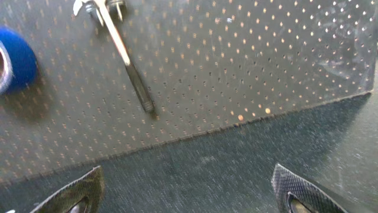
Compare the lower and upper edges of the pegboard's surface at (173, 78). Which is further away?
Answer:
the lower edge
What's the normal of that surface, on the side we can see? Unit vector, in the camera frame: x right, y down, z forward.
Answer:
(0.11, 0.32, -0.94)
